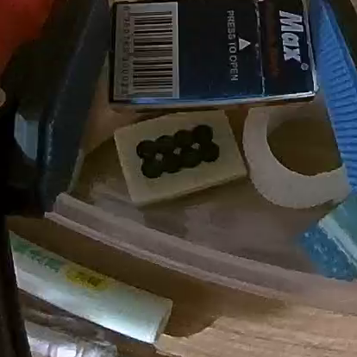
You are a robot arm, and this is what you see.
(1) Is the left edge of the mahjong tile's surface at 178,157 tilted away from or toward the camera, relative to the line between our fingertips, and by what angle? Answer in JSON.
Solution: {"direction": "away", "degrees": 5}
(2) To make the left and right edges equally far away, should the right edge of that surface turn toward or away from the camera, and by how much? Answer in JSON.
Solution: {"turn": "away", "degrees": 8}
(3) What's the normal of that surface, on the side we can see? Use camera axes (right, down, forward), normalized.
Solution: [-0.13, -0.08, -0.99]
